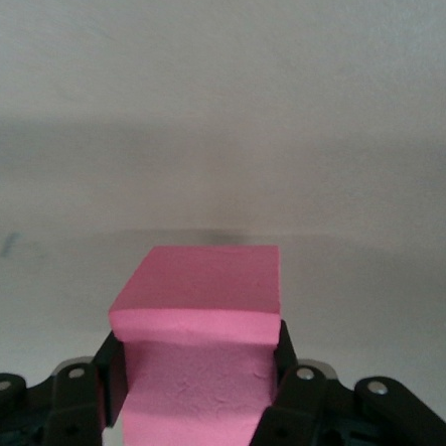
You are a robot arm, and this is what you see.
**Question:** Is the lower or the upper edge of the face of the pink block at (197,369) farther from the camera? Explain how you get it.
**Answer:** Normal (right, down, forward): (-0.11, 0.29, -0.95)
Result: lower

